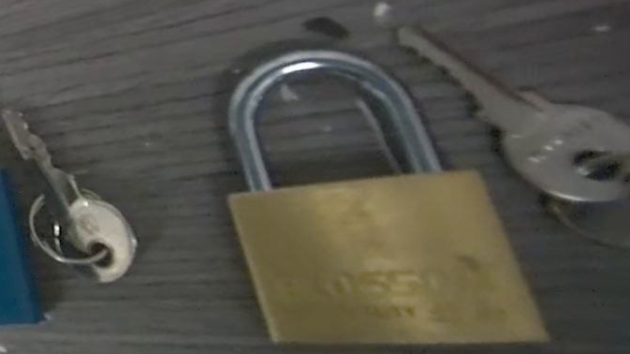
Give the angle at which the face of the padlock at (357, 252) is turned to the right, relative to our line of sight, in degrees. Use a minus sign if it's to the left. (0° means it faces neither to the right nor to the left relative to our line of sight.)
9
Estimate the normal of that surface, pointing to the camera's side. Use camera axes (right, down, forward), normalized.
[0.13, -0.07, -0.99]
